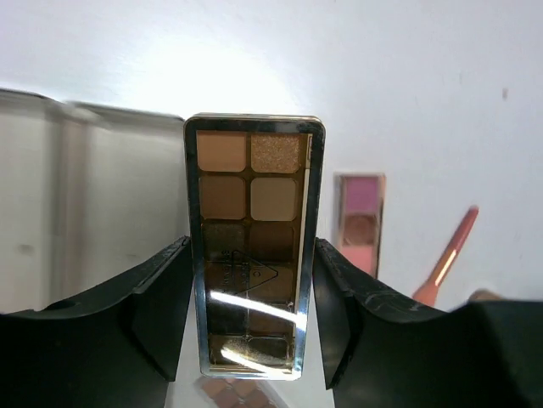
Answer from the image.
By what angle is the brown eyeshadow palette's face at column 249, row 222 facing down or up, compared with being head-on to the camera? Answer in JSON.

{"direction": "down", "degrees": 24}

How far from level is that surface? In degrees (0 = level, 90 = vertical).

18°

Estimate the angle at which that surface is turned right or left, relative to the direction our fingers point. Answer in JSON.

{"direction": "none", "degrees": 0}

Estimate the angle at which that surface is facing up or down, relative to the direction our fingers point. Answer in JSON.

{"direction": "up", "degrees": 30}

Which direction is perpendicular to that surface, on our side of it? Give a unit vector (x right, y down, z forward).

[0.01, 0.35, -0.94]

